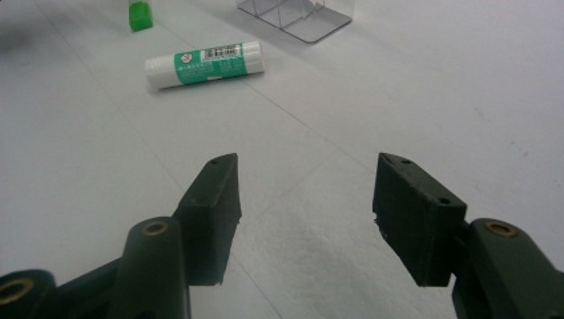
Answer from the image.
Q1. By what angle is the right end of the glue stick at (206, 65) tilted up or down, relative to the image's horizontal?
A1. up by 9°

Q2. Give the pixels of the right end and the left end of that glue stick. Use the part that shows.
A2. (262, 56) and (146, 74)

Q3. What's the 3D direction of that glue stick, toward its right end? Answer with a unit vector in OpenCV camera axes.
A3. x=0.99, y=-0.13, z=-0.04

